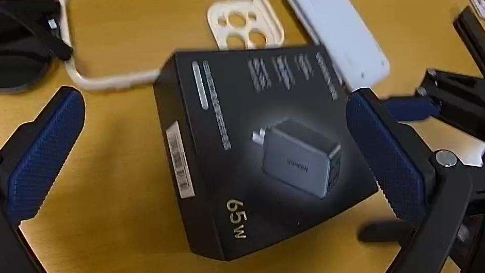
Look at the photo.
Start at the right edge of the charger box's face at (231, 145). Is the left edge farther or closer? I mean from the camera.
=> Closer.
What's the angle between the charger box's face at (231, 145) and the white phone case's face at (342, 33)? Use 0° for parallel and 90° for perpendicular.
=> 1 degree.
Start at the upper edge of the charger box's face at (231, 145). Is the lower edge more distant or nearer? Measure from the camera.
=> Nearer.
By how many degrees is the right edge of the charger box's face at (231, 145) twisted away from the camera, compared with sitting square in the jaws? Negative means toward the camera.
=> 21
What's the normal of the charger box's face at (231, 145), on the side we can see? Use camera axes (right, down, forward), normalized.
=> x=0.44, y=-0.25, z=-0.86
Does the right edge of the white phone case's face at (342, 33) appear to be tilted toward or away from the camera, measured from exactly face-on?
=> Away.
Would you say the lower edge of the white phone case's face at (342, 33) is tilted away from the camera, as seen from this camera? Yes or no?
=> No.
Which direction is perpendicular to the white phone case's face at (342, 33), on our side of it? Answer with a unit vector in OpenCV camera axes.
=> x=0.42, y=-0.26, z=-0.87
